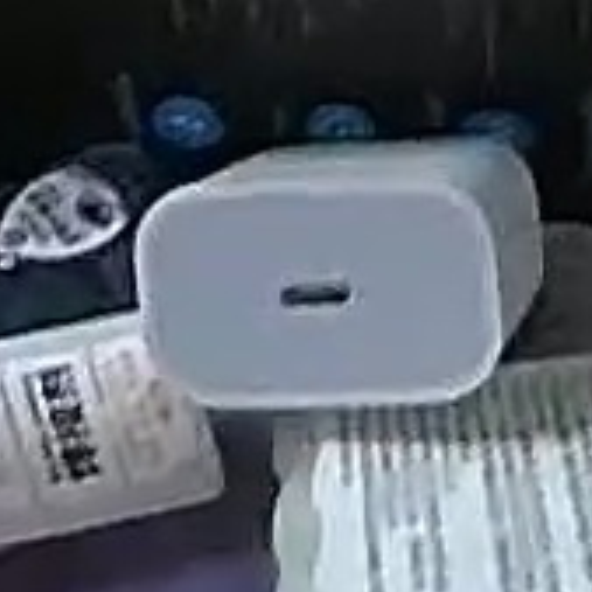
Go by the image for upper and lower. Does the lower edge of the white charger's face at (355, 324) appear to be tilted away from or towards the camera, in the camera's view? Away
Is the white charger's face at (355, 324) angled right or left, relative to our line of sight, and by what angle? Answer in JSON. {"direction": "left", "degrees": 11}
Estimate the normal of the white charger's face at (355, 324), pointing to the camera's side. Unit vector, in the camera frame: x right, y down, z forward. (-0.21, 0.17, -0.96)
